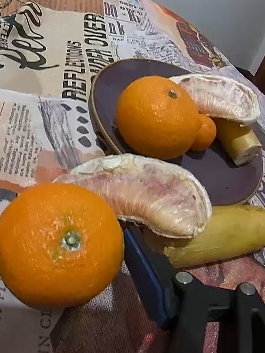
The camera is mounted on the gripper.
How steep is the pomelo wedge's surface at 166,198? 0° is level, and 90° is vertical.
29°
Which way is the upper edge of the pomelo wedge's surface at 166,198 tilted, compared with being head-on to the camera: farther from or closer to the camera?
farther
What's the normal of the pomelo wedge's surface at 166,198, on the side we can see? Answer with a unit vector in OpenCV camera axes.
x=-0.14, y=-0.52, z=-0.84
